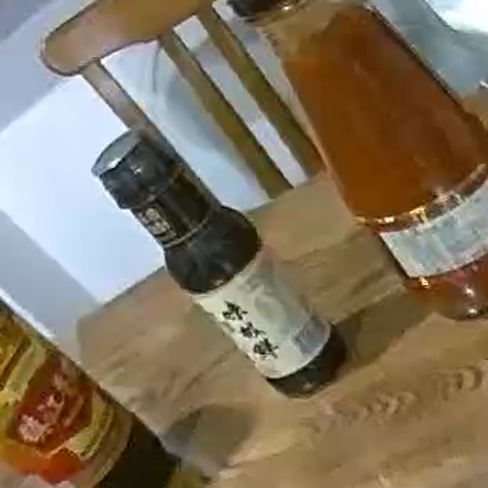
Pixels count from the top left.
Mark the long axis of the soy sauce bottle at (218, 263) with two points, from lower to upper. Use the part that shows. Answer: (320, 388) and (114, 142)
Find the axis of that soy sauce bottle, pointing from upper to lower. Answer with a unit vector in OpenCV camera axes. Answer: (0.58, 0.74, 0.32)
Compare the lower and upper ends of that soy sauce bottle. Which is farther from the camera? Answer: lower
